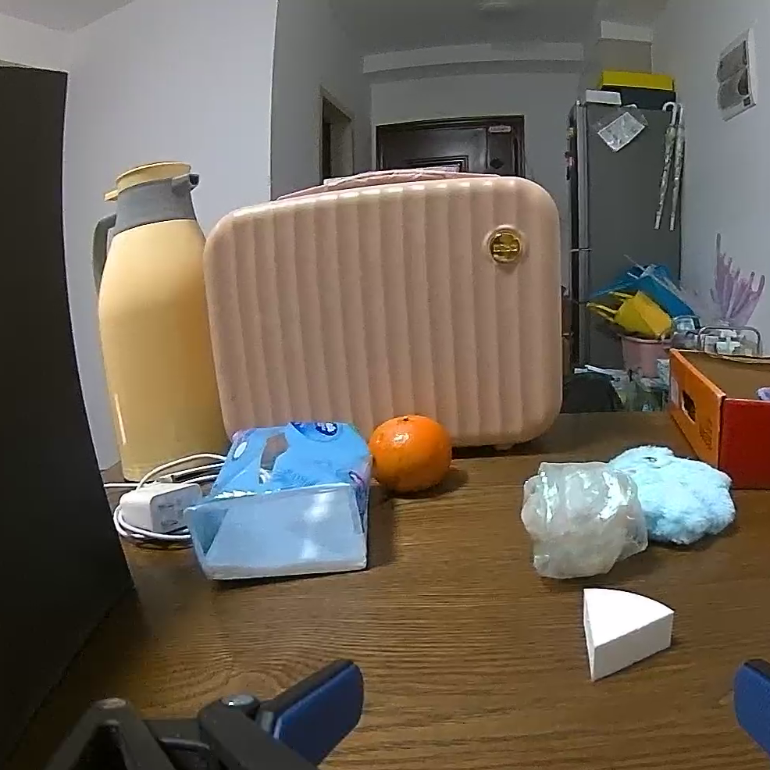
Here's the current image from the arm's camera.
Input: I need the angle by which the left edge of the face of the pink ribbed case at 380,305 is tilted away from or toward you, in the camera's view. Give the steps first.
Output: Normal (right, down, forward): (-0.14, 0.21, -0.97)
Result: Away by 9 deg.
